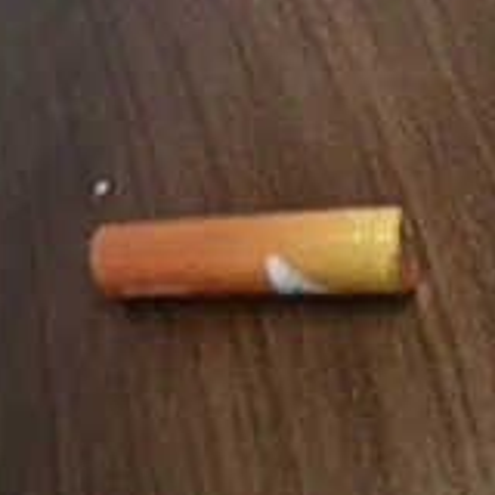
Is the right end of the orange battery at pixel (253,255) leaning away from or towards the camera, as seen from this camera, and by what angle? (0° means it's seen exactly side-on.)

towards by 23°

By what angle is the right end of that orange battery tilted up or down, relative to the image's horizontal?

up by 3°

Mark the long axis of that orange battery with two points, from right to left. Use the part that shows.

(414,249) and (93,265)

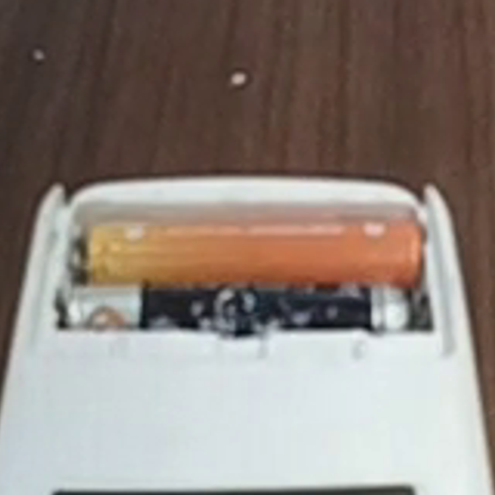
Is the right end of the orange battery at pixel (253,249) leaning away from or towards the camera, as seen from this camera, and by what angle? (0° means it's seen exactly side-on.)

away by 1°

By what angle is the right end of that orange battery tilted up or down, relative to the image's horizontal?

0°

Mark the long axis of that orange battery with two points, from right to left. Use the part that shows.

(422,248) and (84,251)

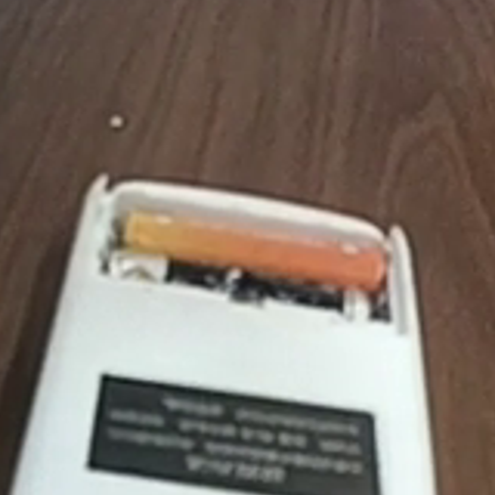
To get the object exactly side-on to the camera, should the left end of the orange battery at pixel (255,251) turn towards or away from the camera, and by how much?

turn it away from the camera by 5°

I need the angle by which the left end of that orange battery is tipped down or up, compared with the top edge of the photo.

up by 9°

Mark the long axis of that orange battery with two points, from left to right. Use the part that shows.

(123,231) and (387,274)

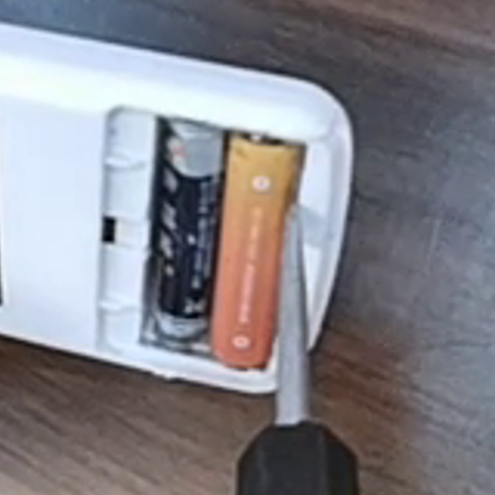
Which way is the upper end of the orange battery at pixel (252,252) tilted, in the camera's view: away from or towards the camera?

towards

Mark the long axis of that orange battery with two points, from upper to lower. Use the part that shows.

(265,138) and (238,367)

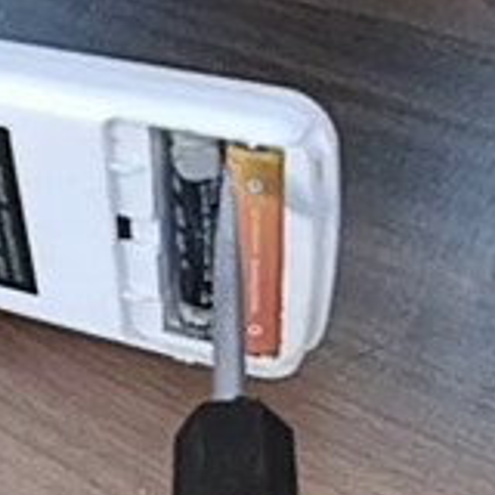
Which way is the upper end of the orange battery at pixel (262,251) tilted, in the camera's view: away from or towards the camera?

towards

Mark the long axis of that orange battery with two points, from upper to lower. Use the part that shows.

(258,145) and (266,357)

